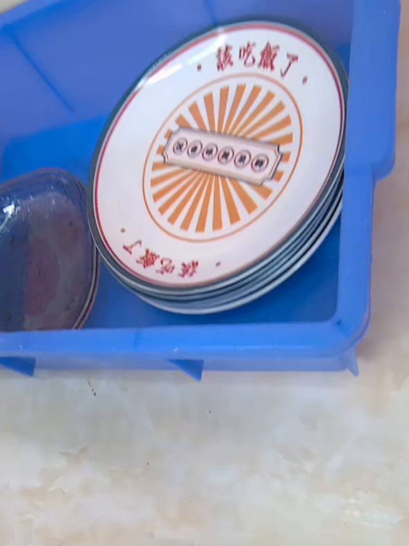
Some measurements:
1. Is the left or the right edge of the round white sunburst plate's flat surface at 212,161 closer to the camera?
the right edge
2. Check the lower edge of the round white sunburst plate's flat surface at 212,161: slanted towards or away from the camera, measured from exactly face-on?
towards the camera
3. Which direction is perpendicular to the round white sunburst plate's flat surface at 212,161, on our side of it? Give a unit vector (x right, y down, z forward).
x=-0.37, y=-0.41, z=-0.83
